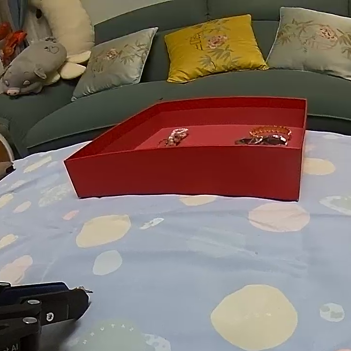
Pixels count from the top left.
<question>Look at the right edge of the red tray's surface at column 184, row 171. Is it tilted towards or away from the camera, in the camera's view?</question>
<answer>Towards.</answer>
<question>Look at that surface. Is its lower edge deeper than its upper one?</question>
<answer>Yes.</answer>
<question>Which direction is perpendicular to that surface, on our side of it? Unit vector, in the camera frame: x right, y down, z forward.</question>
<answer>[-0.37, 0.46, -0.81]</answer>
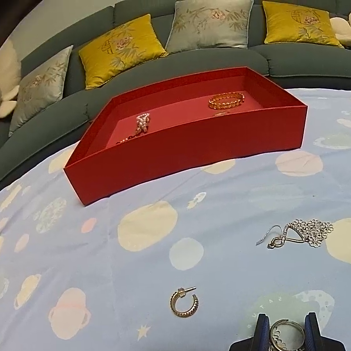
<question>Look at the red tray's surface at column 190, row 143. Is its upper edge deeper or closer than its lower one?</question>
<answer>Closer.</answer>
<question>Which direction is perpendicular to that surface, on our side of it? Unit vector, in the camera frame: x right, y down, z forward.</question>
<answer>[0.07, 0.57, -0.82]</answer>
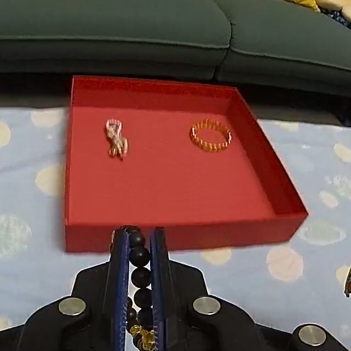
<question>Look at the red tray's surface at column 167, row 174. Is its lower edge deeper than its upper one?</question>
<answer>No.</answer>
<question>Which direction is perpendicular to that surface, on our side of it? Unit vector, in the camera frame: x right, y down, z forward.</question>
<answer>[0.22, -0.69, -0.69]</answer>
